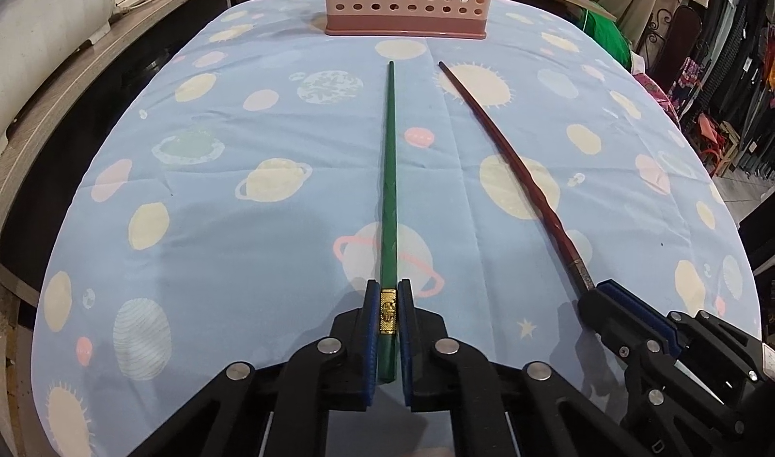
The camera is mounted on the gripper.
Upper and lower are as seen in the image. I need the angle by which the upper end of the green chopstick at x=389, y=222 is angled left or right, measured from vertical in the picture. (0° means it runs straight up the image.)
1° right
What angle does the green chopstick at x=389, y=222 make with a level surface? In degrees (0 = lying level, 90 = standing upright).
1°
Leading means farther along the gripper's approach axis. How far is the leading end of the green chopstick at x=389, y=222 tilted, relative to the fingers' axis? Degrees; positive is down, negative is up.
-39
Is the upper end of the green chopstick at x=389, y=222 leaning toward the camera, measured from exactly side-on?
no
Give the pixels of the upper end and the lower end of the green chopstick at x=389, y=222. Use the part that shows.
x=391, y=61 and x=386, y=382
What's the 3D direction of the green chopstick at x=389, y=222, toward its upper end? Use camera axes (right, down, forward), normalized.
x=0.01, y=-0.85, z=0.53
